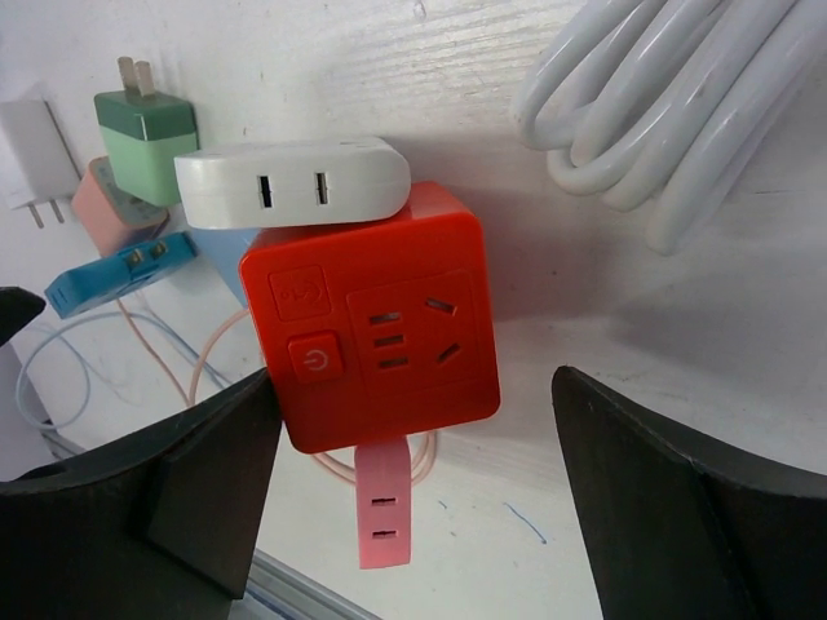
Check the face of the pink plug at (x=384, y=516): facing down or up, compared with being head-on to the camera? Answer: down
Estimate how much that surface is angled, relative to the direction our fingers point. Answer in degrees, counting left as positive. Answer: -3
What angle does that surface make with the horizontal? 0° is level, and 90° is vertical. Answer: 38°
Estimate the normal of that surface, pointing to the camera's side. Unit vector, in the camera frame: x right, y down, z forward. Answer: x=0.03, y=0.33, z=-0.94
